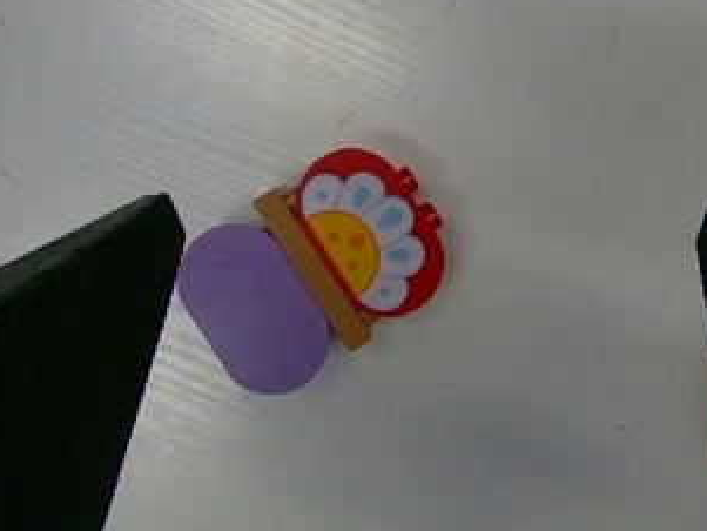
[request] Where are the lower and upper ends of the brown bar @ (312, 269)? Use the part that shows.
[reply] (361, 345) and (263, 194)
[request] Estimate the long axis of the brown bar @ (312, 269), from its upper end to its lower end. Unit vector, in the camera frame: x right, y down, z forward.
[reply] [0.55, 0.83, 0.08]
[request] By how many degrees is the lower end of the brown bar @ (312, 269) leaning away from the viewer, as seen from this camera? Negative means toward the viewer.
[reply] 4
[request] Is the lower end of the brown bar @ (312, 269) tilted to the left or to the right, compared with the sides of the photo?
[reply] To the right.
